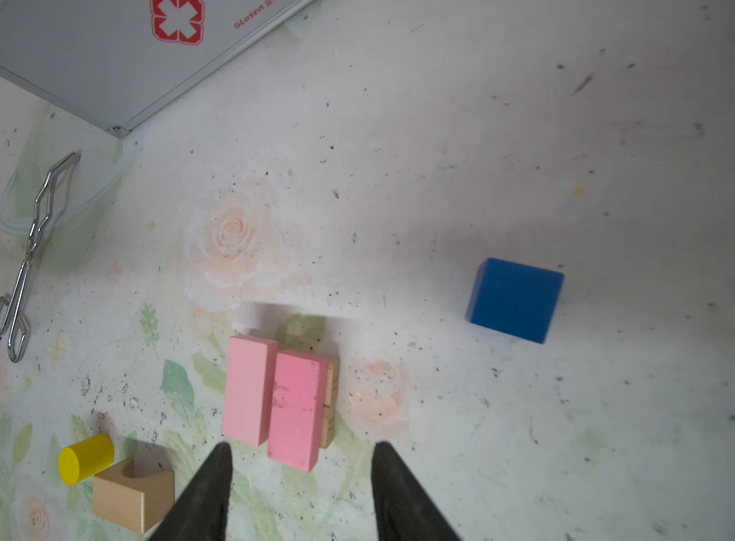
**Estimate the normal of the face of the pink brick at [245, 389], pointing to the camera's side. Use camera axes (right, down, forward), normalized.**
x=-0.21, y=-0.08, z=-0.97

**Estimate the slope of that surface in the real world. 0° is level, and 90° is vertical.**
1 degree

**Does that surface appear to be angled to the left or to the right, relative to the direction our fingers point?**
To the left

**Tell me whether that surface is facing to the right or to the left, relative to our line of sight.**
To the left

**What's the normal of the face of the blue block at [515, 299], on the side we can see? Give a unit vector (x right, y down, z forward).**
x=-0.21, y=-0.09, z=-0.97

